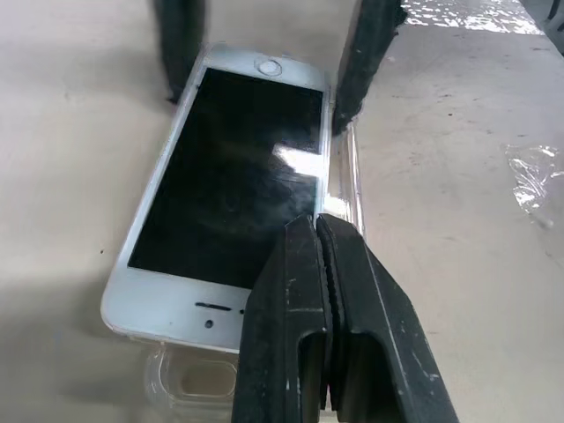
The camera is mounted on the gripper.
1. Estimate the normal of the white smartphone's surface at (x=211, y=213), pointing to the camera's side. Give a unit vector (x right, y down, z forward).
x=0.11, y=-0.51, z=-0.85
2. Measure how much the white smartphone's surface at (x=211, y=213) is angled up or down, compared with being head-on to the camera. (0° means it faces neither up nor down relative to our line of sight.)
30 degrees up
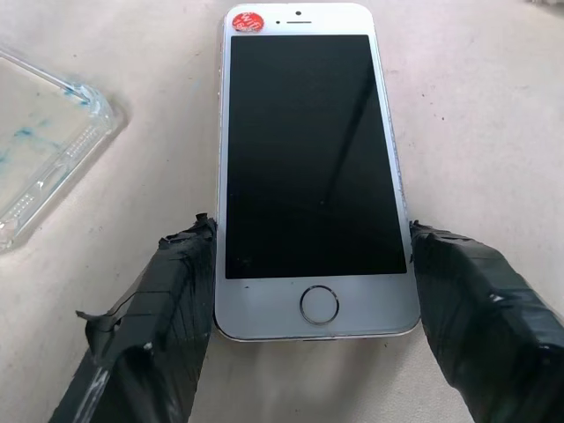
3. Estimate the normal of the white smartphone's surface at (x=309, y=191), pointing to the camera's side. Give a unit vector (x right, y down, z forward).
x=0.02, y=-0.37, z=-0.93
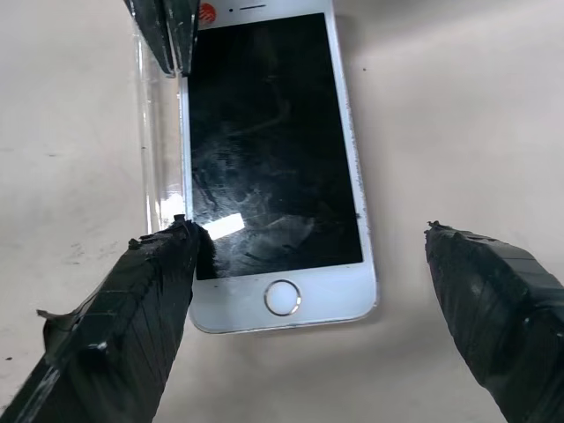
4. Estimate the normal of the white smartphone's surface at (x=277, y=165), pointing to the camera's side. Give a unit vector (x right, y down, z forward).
x=-0.05, y=-0.23, z=-0.97
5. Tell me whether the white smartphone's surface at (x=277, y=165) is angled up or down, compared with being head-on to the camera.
up
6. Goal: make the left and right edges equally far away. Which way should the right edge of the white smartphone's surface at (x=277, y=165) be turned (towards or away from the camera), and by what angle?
turn it 4 degrees away from the camera
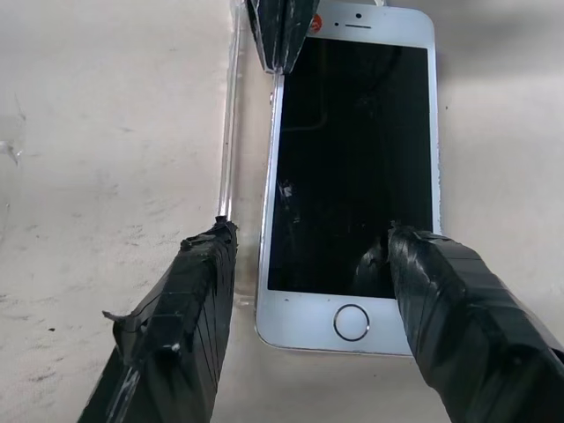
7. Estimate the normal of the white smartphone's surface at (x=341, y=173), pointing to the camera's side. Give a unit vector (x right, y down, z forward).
x=0.05, y=-0.24, z=-0.97
